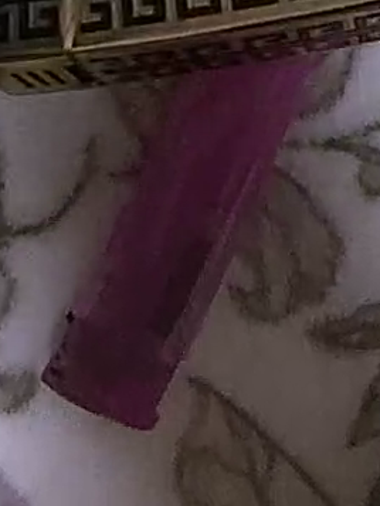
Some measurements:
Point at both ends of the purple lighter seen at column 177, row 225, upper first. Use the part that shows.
column 263, row 33 and column 87, row 410

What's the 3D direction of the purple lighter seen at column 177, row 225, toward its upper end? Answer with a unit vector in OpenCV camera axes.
(0.40, -0.91, -0.09)

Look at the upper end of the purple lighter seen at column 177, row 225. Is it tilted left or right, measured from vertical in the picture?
right

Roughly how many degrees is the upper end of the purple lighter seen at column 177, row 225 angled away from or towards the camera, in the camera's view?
towards the camera by 4 degrees

